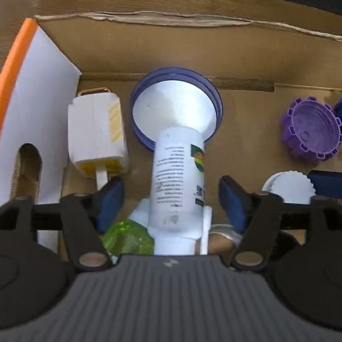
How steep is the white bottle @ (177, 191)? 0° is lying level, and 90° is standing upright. 4°.
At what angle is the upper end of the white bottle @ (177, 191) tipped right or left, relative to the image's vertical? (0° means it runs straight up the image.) 0°.
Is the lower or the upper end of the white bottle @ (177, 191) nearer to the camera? The lower end.
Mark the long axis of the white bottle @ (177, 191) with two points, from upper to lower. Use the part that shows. (178, 126) and (177, 255)
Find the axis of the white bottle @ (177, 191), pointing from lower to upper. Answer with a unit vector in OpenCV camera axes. x=0.01, y=-0.93, z=0.37
